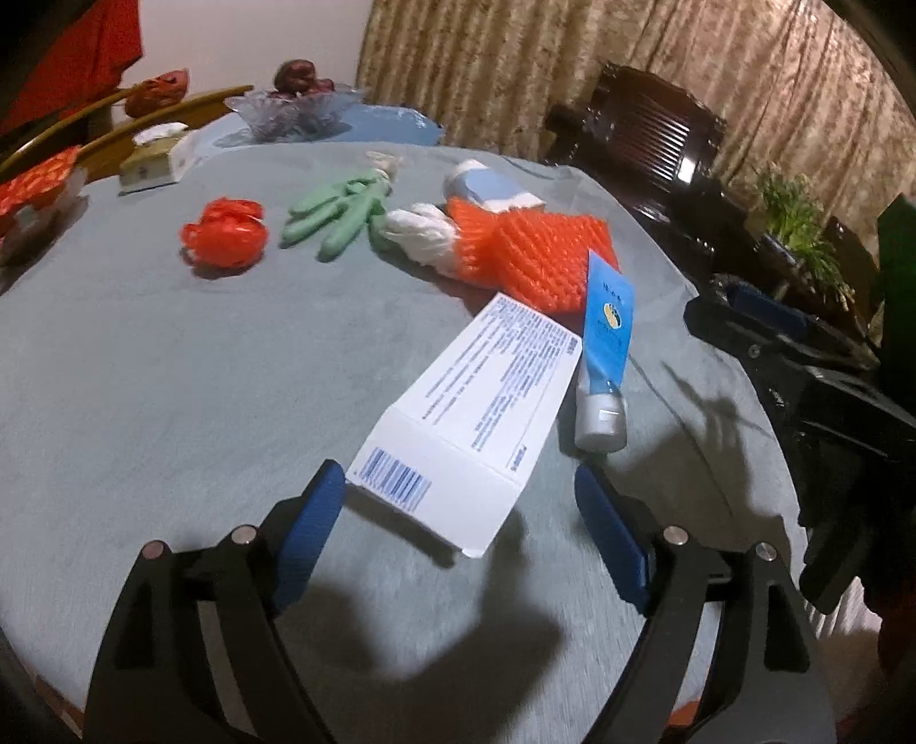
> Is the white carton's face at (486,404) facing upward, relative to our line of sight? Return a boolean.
true
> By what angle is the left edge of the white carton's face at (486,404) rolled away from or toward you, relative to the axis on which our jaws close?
toward by 13°
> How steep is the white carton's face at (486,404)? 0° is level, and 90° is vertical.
3°
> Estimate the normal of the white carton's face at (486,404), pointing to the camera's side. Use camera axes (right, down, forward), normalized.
x=0.22, y=-0.65, z=-0.72
